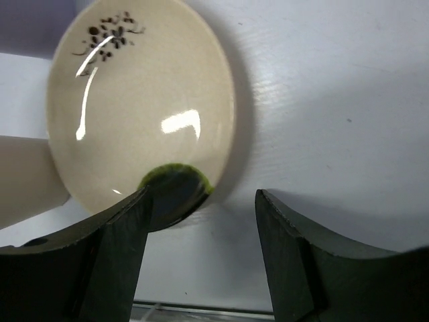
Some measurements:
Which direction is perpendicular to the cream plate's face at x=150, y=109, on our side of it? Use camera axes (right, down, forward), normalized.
[-0.41, 0.12, -0.91]
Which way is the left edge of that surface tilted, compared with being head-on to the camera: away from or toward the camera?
away
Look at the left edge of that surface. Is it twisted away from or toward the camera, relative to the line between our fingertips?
away
